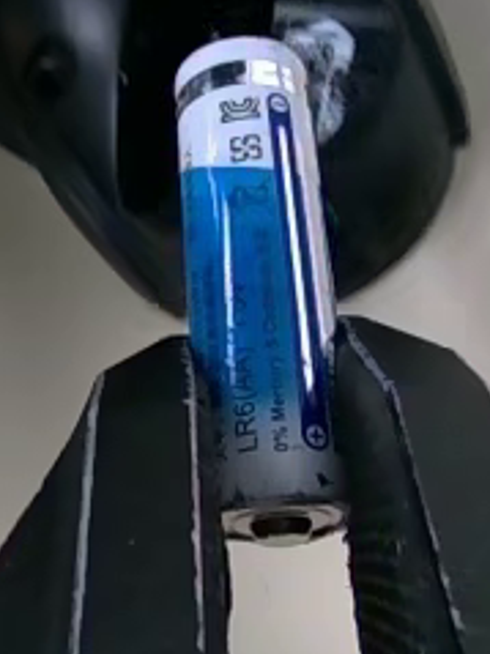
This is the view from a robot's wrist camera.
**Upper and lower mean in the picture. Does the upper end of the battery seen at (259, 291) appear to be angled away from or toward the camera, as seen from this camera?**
Away.

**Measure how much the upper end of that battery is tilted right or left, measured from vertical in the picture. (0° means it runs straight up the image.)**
Left by 6°.

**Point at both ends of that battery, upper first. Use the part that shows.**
(233, 38) and (285, 543)

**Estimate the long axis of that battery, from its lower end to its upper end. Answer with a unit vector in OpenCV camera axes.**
[-0.07, -0.83, 0.55]

